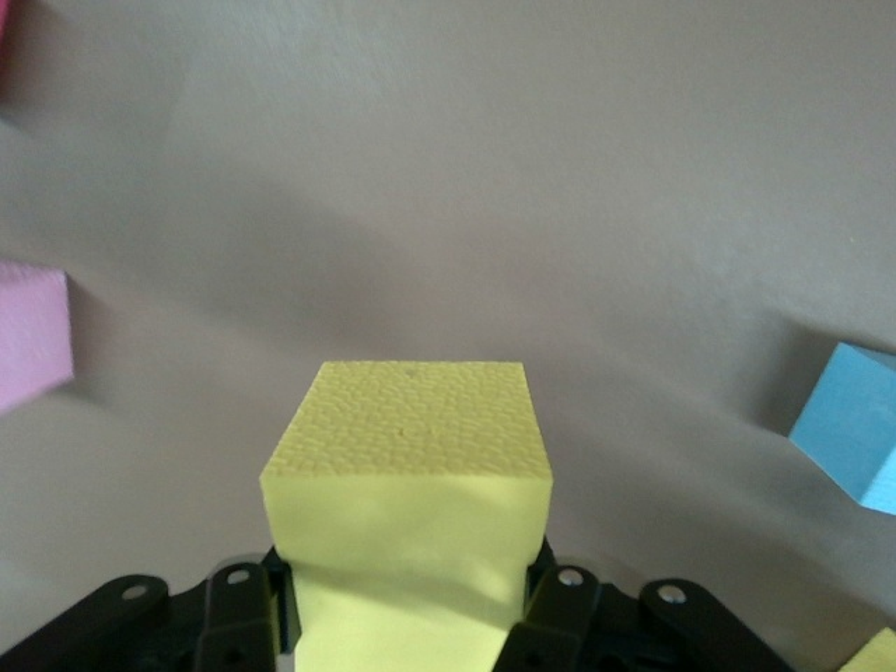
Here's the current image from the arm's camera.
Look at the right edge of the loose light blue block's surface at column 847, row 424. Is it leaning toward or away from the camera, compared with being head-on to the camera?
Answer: Toward.
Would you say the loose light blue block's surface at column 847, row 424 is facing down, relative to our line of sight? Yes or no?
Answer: No.
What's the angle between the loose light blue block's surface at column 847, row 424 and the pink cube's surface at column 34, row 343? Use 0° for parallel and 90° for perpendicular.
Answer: 7°.
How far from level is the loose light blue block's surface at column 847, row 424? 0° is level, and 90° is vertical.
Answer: 90°.
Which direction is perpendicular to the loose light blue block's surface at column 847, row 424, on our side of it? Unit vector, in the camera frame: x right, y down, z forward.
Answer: (-0.96, -0.27, -0.02)
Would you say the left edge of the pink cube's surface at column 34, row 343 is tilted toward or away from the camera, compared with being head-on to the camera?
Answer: Toward.
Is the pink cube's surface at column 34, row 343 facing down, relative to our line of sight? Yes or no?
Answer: Yes.
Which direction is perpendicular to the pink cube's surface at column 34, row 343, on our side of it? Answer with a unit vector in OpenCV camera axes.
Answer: (0.99, 0.16, -0.01)
